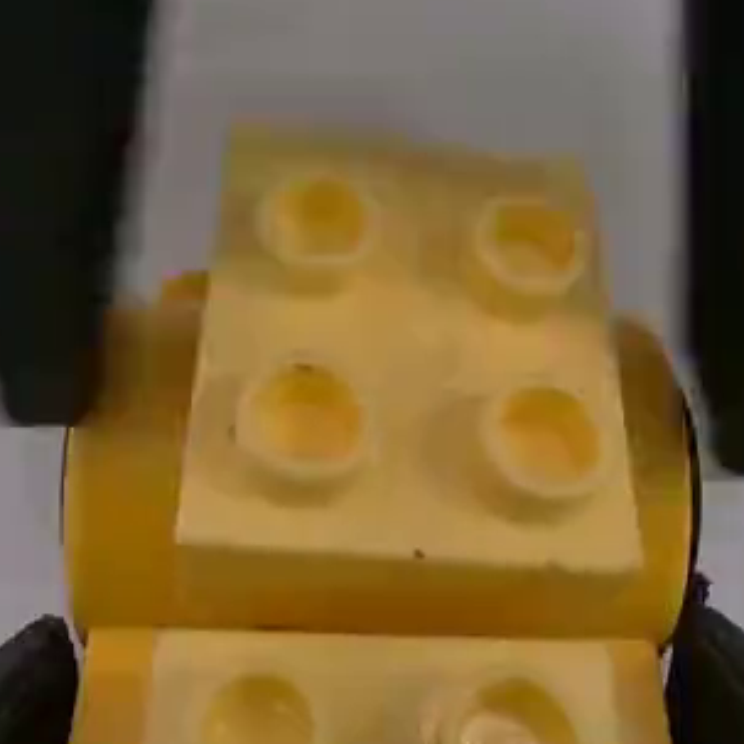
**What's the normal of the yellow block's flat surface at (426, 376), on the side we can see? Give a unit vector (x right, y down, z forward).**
[0.02, -0.47, -0.88]

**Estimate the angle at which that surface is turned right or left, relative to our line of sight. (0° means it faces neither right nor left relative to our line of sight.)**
Right by 5°.

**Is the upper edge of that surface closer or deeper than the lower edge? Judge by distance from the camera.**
Deeper.

